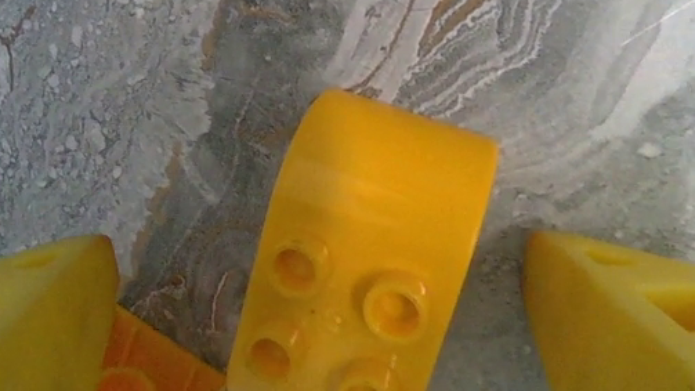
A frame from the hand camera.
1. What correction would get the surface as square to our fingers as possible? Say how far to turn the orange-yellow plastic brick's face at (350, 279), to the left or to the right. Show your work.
Normal (right, down, forward): x=-0.16, y=0.24, z=-0.96
Fingers: x=-0.05, y=-0.64, z=0.77
Result: Turn it right by 14°.
